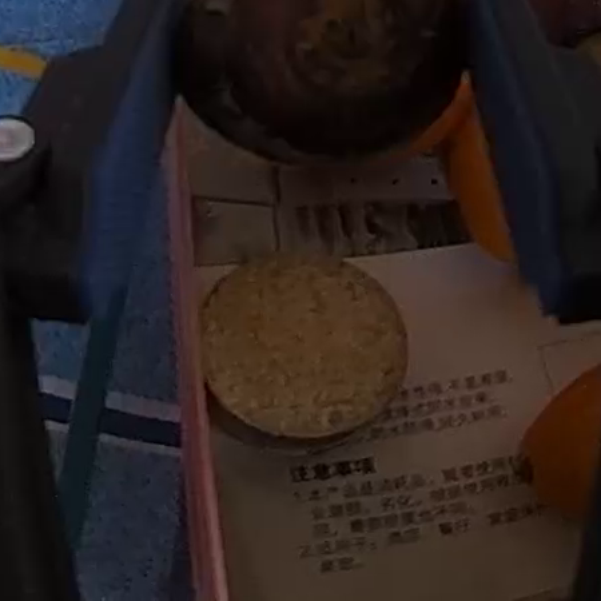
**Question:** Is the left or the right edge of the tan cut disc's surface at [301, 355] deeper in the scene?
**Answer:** The right edge.

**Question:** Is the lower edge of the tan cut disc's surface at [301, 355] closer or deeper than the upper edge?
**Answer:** Closer.

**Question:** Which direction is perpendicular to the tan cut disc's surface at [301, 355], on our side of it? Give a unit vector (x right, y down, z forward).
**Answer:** (0.14, -0.30, -0.94)

